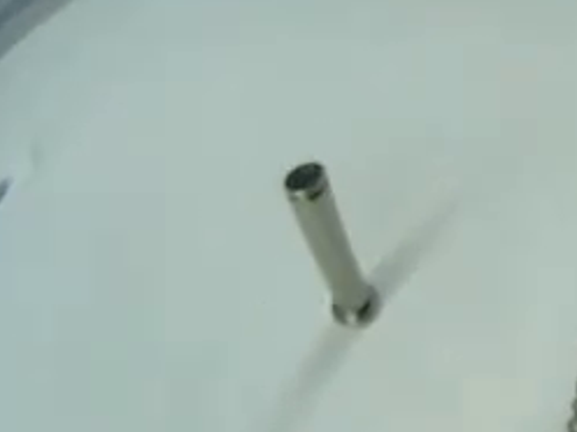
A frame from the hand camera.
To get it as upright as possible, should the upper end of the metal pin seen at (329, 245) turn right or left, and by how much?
turn it right by 1°
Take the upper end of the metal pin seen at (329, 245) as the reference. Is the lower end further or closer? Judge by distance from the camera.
further
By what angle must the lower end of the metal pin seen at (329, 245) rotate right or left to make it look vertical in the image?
turn it left by 23°
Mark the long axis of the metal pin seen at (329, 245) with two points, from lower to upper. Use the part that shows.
(365, 323) and (298, 166)
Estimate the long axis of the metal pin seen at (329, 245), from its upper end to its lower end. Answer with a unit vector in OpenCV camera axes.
(0.33, 0.68, 0.66)
